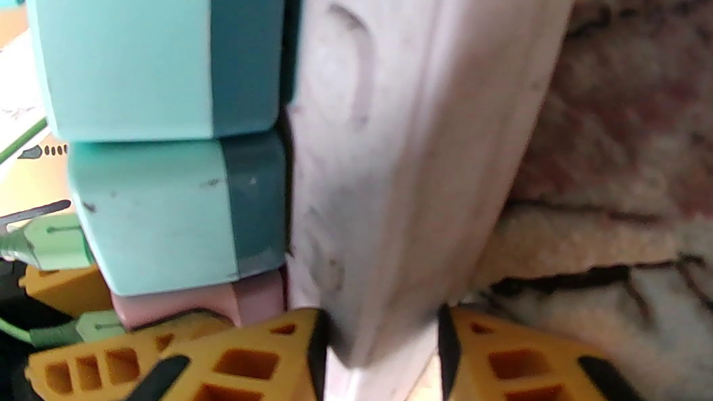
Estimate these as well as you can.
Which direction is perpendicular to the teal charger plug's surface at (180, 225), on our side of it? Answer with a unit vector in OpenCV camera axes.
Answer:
(0.45, 0.62, -0.64)
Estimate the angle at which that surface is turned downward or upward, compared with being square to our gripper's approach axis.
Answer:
downward by 1 degree
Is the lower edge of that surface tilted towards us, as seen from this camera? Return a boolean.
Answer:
false
